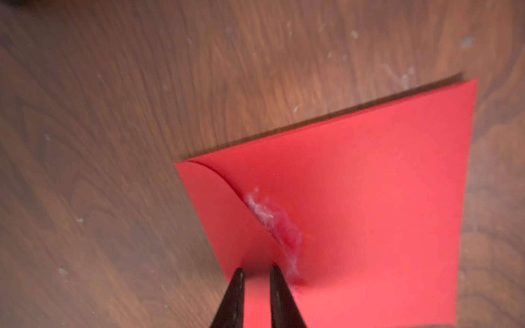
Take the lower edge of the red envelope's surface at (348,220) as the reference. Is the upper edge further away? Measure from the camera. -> no
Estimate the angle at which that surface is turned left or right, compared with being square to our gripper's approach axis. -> left by 5 deg
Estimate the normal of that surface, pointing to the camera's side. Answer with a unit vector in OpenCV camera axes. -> x=-0.07, y=0.33, z=-0.94
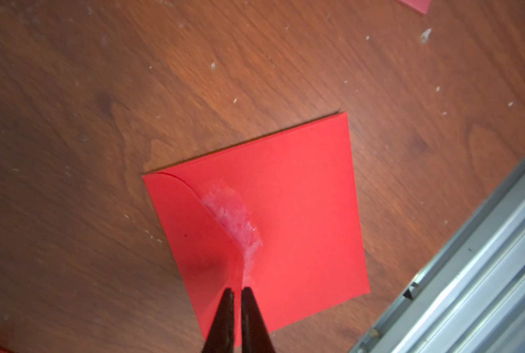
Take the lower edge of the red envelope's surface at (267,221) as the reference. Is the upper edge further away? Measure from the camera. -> no
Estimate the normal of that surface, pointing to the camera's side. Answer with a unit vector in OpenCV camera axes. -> x=0.26, y=0.15, z=-0.95
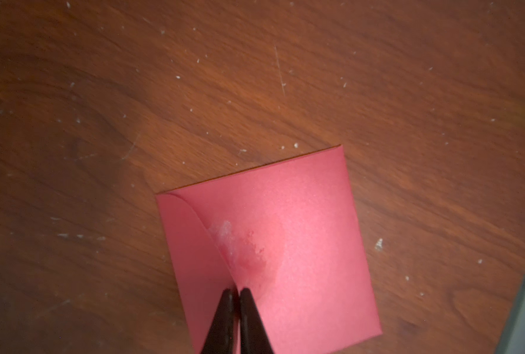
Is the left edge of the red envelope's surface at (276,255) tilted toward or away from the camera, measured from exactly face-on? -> toward the camera
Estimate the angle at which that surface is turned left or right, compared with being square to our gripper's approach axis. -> right by 7 deg
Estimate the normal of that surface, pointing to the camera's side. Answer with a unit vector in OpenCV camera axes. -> x=0.23, y=-0.02, z=-0.97
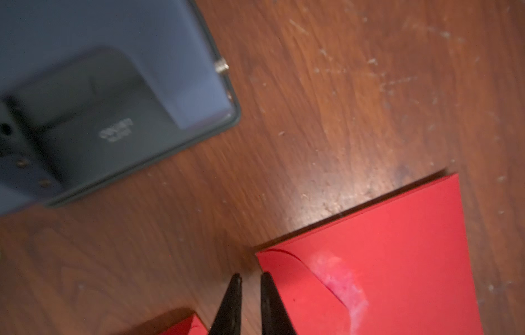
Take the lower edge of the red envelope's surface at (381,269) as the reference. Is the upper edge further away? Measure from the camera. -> no
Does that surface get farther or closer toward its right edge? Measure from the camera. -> farther
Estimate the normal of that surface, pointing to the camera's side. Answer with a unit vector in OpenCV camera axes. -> x=0.07, y=0.16, z=-0.98
